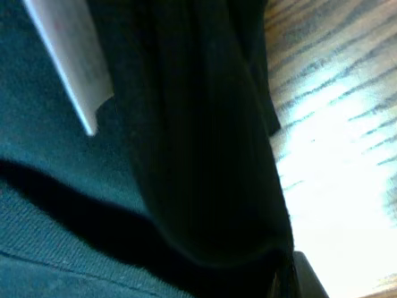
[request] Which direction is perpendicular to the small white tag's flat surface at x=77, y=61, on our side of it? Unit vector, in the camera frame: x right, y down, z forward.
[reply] x=-0.08, y=0.55, z=-0.83
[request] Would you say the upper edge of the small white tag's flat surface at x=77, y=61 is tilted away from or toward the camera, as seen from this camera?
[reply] toward the camera
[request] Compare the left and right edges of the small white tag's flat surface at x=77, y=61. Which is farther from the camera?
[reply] the left edge
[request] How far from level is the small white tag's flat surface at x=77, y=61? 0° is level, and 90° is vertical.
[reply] 11 degrees
